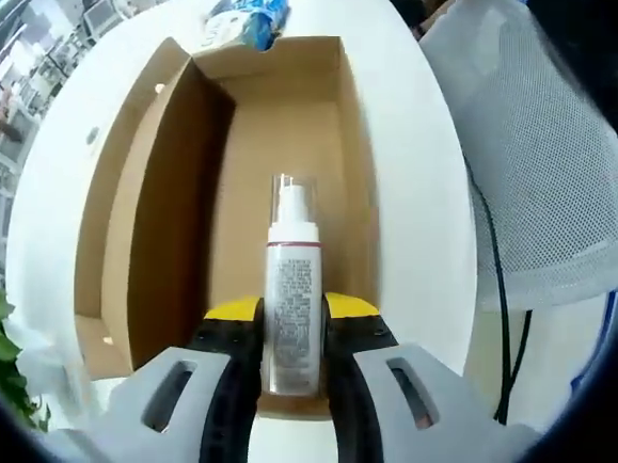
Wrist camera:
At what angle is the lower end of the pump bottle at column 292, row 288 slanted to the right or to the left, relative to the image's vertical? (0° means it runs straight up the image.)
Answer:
0 degrees
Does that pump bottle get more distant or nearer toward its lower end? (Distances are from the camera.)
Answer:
nearer
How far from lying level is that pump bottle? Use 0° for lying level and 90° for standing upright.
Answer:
11 degrees
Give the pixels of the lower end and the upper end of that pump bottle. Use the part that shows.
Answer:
column 291, row 397 and column 292, row 175
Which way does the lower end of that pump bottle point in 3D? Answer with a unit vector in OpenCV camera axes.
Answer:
(0.04, 0.93, -0.36)
